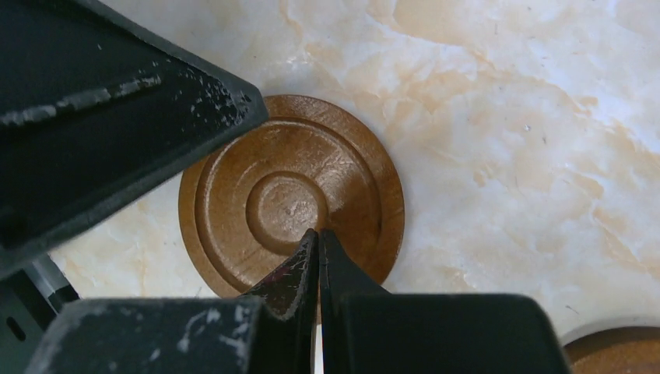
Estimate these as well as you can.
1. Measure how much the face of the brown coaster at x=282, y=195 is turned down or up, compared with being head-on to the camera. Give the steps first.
Normal (right, down, forward): x=-0.15, y=0.08, z=-0.99
Result: 6° down
